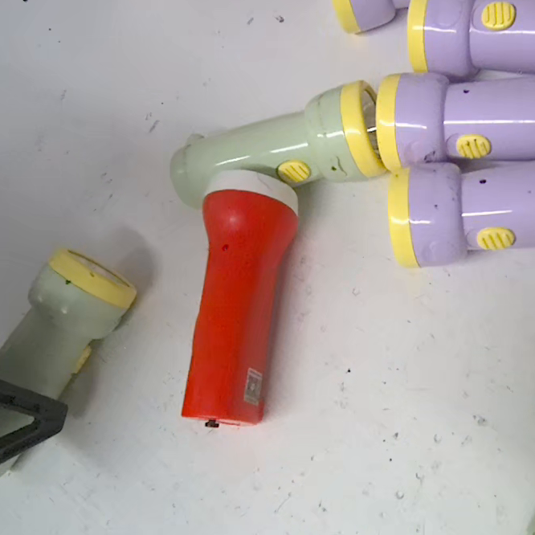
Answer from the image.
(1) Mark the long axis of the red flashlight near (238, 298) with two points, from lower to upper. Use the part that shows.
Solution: (223, 426) and (253, 171)
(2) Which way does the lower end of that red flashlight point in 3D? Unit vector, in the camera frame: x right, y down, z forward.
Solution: x=-0.12, y=0.97, z=-0.23
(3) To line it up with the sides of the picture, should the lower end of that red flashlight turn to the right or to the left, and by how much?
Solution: turn it 7 deg right
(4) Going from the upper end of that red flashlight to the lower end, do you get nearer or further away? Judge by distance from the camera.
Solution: nearer
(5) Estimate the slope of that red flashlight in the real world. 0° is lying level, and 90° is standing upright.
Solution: 8 deg
